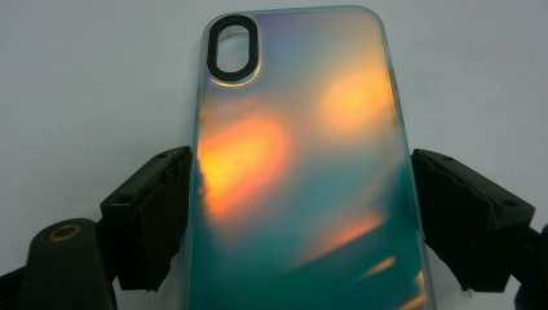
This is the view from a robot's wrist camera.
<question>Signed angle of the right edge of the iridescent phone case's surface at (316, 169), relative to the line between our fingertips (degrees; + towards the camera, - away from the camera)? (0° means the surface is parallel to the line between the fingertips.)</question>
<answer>0</answer>
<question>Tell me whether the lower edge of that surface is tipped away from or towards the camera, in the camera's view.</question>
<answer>towards</answer>
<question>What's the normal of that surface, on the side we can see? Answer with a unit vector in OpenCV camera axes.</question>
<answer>(0.00, -0.26, -0.97)</answer>
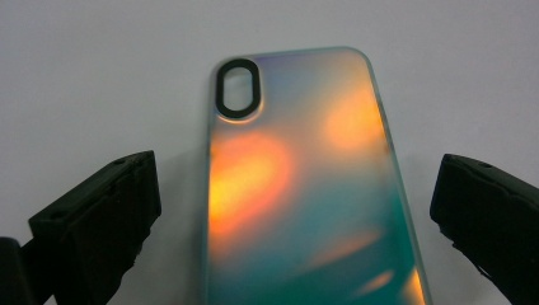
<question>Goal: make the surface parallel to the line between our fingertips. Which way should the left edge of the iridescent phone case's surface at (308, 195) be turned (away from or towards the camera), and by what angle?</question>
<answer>turn it towards the camera by 3°</answer>
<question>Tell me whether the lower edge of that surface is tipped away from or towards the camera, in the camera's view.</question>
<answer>towards</answer>
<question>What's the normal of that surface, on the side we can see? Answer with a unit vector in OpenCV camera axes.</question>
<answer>(-0.05, -0.39, -0.92)</answer>
